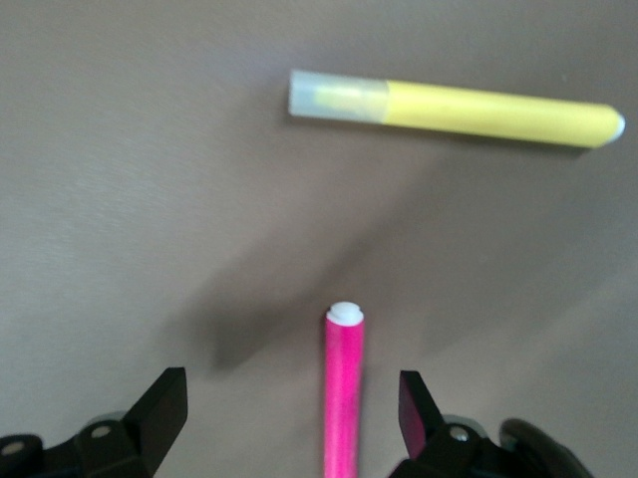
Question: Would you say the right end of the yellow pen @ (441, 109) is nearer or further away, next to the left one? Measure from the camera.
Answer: further away

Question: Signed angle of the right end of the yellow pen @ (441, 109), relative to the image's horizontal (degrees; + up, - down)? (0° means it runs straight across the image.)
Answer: -7

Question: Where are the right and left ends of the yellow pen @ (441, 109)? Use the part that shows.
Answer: (623, 130) and (289, 92)

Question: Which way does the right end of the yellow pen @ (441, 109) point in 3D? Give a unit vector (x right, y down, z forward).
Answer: x=0.99, y=0.07, z=0.10

